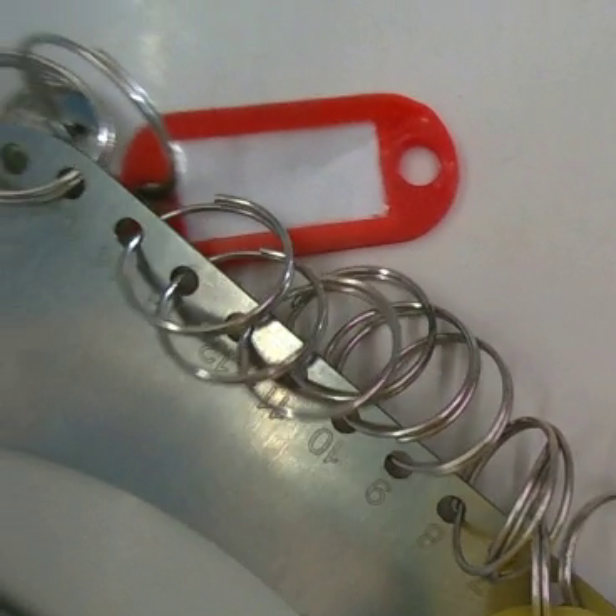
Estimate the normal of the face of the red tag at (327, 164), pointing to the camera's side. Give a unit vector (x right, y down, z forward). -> [-0.29, -0.01, -0.96]
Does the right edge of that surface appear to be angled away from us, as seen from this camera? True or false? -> False
